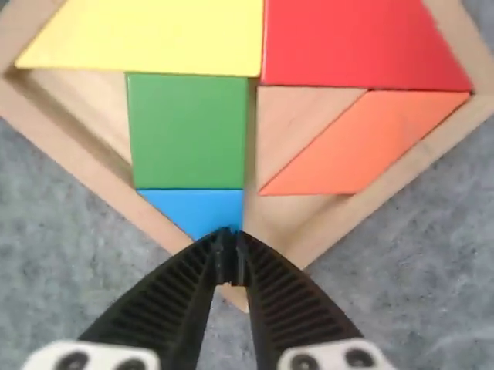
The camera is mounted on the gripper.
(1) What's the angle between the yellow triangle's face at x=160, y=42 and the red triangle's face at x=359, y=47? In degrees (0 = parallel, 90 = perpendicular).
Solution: 3 degrees
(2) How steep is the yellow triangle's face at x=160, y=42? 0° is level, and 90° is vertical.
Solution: 3 degrees
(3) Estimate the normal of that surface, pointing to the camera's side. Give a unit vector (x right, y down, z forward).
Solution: x=0.06, y=0.36, z=-0.93
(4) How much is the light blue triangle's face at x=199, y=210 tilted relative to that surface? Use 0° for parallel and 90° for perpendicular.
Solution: 2 degrees
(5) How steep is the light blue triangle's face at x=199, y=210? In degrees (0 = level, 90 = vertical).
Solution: 4 degrees
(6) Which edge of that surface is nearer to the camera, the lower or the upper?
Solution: upper
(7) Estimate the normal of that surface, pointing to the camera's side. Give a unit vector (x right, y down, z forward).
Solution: x=0.08, y=0.38, z=-0.92
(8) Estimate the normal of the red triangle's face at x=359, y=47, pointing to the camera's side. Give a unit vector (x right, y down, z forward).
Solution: x=0.11, y=0.35, z=-0.93
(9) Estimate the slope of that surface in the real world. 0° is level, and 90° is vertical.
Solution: 3 degrees
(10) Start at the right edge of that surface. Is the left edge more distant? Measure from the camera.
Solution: no
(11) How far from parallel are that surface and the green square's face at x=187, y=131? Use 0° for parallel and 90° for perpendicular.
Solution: 3 degrees
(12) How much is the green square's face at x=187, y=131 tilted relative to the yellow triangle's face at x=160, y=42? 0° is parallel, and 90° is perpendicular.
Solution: 0 degrees
